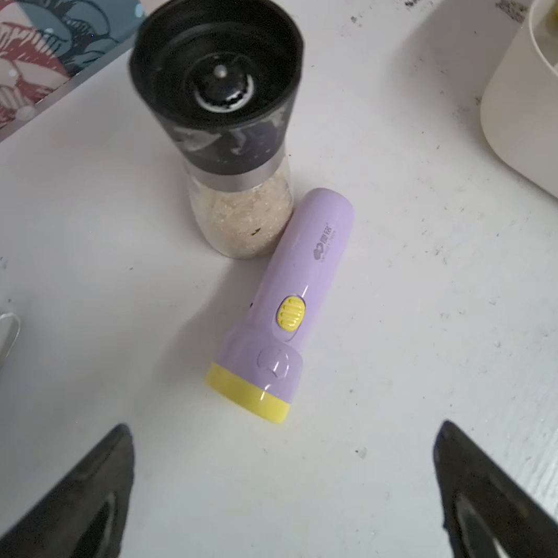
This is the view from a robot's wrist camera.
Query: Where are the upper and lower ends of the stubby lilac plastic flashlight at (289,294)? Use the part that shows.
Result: (333,191) and (241,406)
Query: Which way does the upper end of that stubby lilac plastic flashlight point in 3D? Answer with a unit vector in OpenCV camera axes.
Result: x=0.41, y=-0.87, z=0.28
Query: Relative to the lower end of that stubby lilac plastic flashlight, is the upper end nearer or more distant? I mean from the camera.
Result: More distant
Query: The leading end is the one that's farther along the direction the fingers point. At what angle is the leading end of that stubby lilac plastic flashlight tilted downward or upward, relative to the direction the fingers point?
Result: Upward by 39 degrees
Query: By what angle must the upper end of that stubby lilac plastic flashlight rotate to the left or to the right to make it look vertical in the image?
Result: Turn it to the left by 23 degrees
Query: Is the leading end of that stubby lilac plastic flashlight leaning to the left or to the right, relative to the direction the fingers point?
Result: To the right
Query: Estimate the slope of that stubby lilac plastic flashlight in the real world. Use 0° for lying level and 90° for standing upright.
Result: 2 degrees
